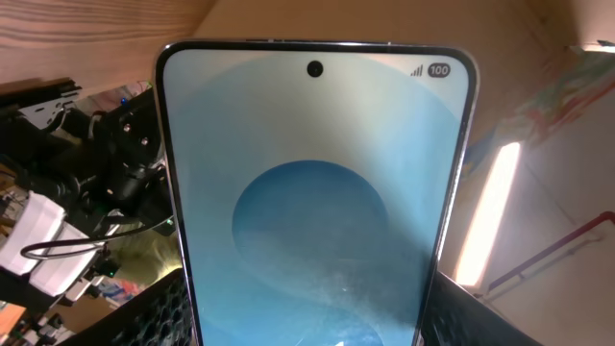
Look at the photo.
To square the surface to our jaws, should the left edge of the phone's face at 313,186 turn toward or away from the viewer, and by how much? 0 deg
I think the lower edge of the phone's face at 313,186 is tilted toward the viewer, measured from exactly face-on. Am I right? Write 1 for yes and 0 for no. 0
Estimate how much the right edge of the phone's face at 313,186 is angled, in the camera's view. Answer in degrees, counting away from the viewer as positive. 1
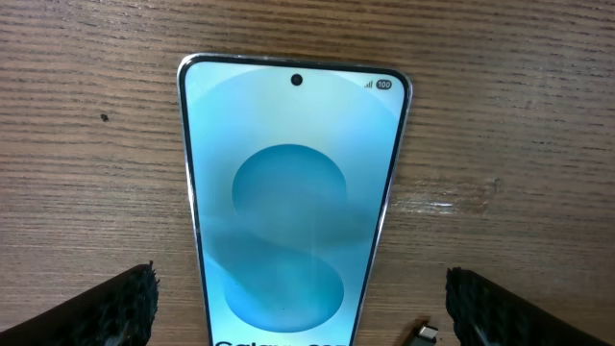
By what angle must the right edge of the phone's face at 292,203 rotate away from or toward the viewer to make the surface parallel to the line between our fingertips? turn it 2 deg toward the viewer
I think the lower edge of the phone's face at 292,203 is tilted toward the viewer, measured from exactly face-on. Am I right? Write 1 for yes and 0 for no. 0
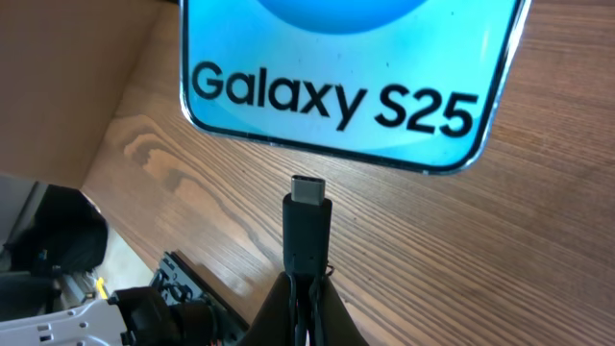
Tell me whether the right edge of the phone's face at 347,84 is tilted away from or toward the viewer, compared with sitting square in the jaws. toward
